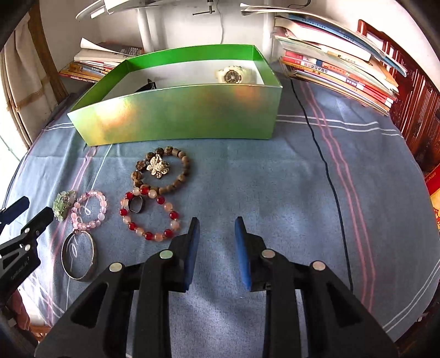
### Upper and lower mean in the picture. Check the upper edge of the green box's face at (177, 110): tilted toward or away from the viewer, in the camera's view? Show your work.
Normal (right, down, forward): (-0.03, 0.85, -0.53)
Result: Toward.

